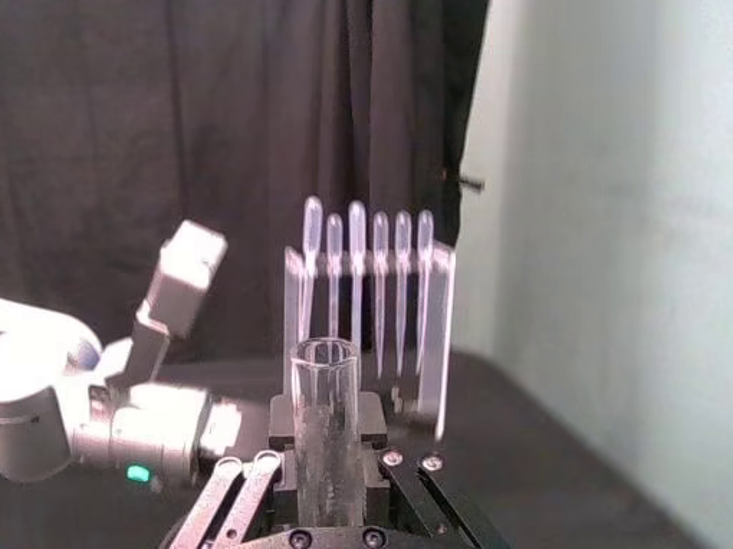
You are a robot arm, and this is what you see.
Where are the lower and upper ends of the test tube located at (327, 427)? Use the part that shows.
(329, 526) and (324, 338)
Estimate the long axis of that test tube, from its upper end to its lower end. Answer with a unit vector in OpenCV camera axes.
(0.03, 1.00, 0.02)
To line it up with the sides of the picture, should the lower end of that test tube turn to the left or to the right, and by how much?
Turn it 1 degree left
